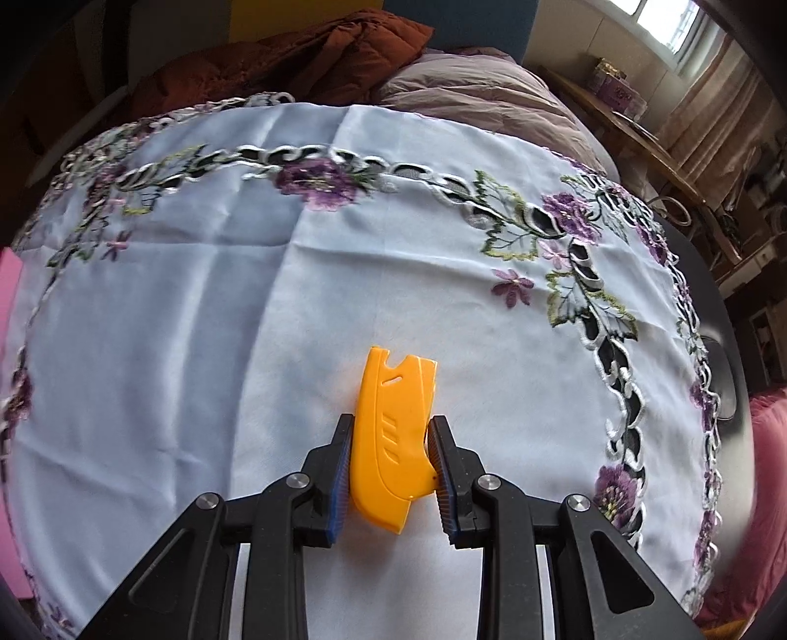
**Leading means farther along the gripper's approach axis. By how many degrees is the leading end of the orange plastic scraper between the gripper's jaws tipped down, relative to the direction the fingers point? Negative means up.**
-47

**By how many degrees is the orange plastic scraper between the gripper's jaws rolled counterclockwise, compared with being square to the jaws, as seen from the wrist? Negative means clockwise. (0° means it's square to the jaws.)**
-8

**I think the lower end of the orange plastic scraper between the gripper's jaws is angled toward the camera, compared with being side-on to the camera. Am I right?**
Yes

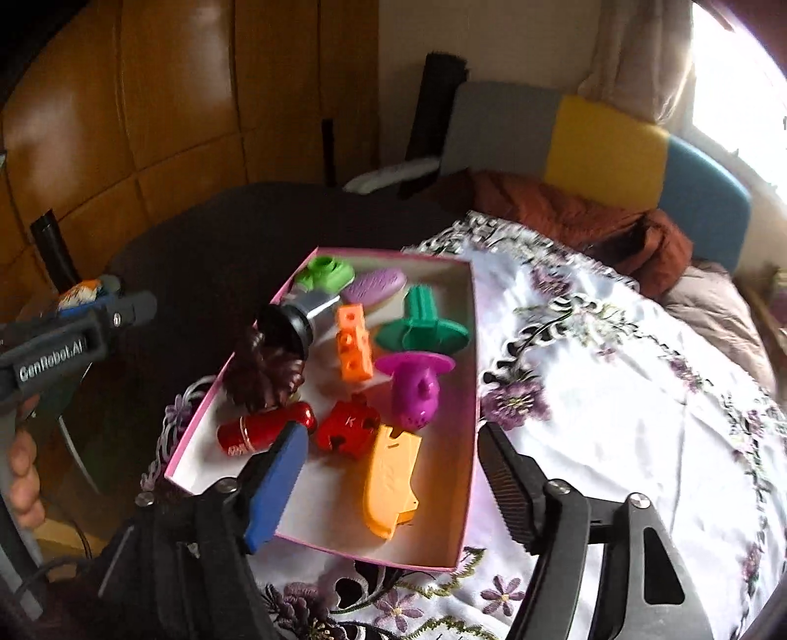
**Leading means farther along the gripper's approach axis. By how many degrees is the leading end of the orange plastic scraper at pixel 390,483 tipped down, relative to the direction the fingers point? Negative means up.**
-35

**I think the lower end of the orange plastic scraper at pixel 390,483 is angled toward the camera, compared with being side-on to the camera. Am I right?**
Yes

